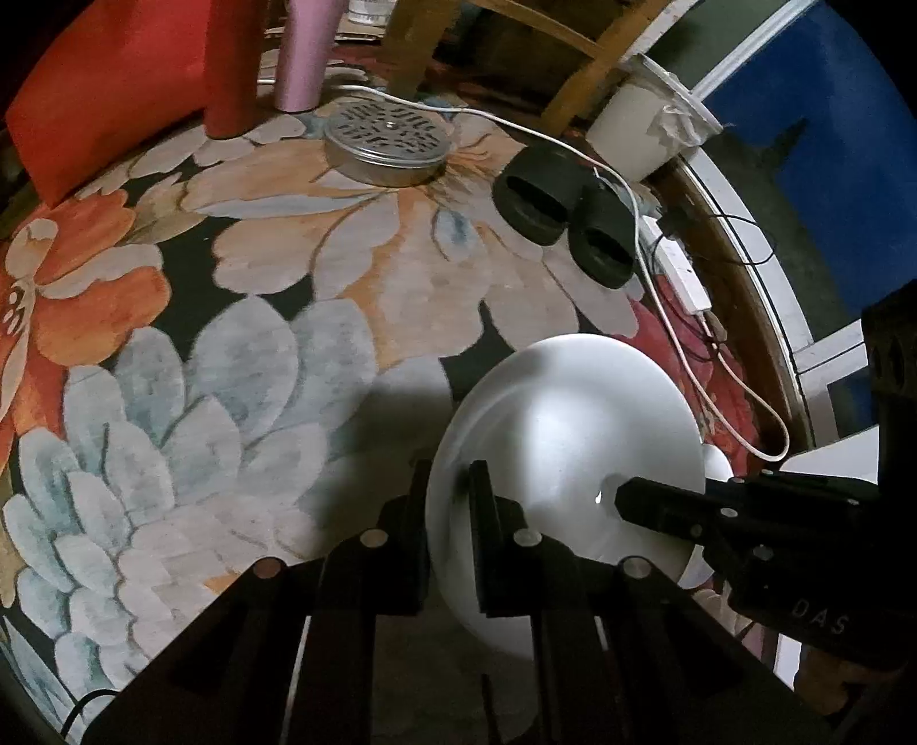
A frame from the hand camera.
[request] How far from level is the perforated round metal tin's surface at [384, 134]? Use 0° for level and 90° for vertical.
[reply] 2°
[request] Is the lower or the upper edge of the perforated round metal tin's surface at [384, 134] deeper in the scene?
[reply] upper
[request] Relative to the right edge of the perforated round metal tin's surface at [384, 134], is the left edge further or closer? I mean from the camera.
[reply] closer
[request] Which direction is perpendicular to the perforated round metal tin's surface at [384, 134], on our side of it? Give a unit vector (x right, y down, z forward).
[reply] [0.38, -0.37, -0.85]
